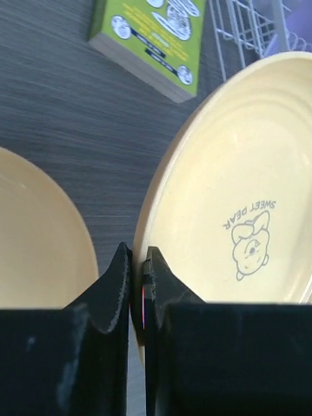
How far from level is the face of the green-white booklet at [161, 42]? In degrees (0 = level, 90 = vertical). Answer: 2°
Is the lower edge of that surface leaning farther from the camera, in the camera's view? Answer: no
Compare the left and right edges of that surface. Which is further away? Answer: right
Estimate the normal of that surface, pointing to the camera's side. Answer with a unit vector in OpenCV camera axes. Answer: (0.69, -0.11, -0.72)
